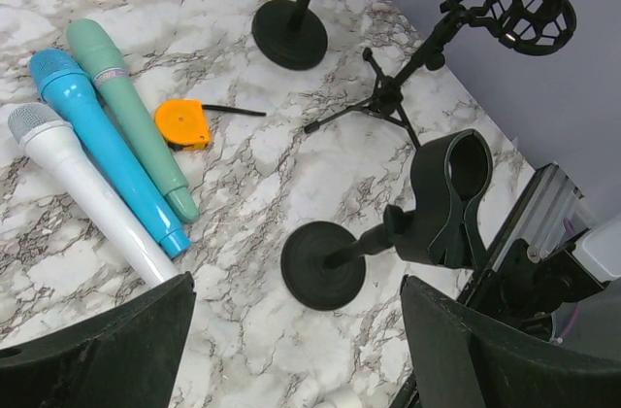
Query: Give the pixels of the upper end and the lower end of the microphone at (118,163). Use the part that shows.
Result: (37,52) and (182,251)
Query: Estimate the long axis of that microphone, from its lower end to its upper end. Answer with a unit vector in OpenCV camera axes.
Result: x=-0.57, y=-0.82, z=-0.01
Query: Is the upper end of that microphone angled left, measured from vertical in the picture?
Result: Yes
